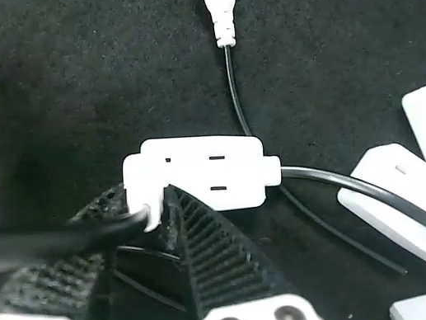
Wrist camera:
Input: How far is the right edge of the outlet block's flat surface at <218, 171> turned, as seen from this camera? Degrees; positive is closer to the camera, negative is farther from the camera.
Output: -16
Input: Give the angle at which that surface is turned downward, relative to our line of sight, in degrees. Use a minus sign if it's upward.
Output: -3
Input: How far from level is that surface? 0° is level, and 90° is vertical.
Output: 12 deg.
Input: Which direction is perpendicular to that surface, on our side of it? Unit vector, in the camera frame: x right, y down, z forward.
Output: x=0.26, y=-0.08, z=-0.96
